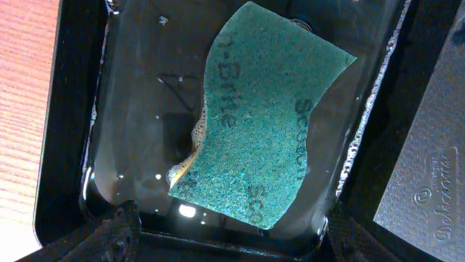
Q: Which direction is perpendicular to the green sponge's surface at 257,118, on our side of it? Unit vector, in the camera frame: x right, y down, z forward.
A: x=0.09, y=0.23, z=-0.97
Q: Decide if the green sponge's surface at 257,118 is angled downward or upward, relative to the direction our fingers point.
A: upward
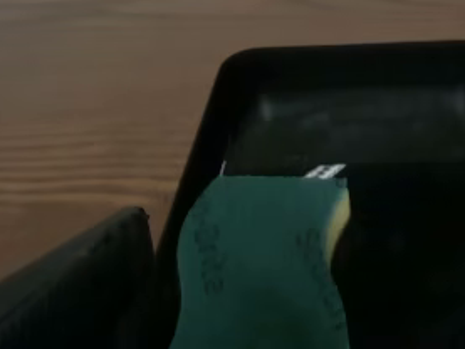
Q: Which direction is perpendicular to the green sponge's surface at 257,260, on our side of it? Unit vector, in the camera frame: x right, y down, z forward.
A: x=-0.17, y=-0.69, z=-0.70
